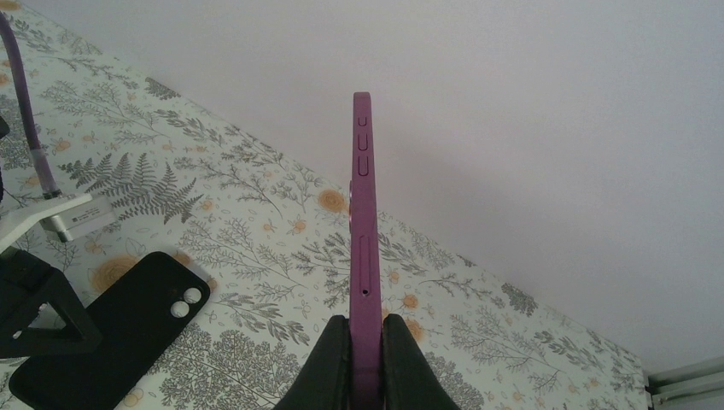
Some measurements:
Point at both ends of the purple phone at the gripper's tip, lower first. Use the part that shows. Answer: (366, 409) and (362, 92)
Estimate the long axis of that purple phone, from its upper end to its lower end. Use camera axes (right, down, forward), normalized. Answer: [0.00, 0.69, -0.72]
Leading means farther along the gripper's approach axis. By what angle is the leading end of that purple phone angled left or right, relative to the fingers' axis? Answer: Left by 2 degrees.
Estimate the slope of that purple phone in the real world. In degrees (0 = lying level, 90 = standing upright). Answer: 6 degrees.
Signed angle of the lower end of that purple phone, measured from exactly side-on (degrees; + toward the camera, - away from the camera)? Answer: 49
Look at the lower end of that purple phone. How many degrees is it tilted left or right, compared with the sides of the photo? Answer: Right by 1 degree.
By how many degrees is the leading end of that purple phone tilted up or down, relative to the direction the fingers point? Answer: Up by 19 degrees.
